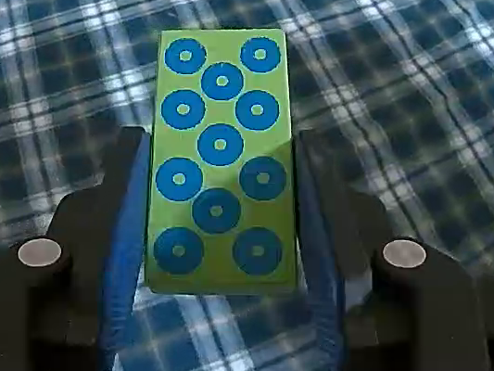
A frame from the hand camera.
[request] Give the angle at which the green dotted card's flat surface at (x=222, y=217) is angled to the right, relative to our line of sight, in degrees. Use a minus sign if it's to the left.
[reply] 0
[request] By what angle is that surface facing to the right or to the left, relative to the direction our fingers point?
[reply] 2° to the left
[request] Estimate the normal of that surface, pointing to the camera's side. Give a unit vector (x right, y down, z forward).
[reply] x=0.04, y=-0.15, z=-0.99
